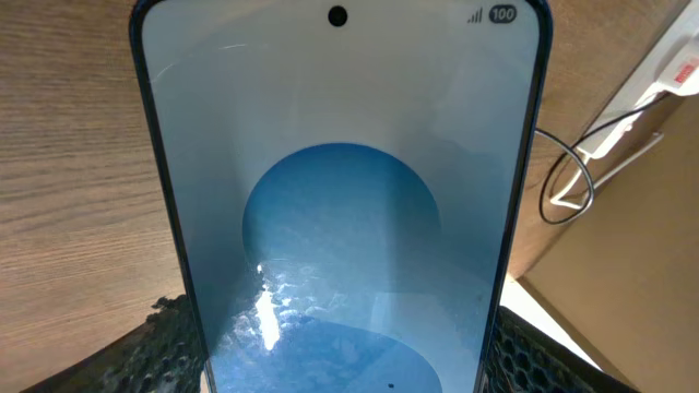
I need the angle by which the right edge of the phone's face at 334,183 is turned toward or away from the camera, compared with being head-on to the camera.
Toward by 2°.
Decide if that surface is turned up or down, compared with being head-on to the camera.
Down.
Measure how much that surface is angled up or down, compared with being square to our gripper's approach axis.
Up by 5°.
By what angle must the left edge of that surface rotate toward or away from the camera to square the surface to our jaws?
0°.
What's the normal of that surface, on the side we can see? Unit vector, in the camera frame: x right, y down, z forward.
x=0.00, y=0.36, z=-0.93
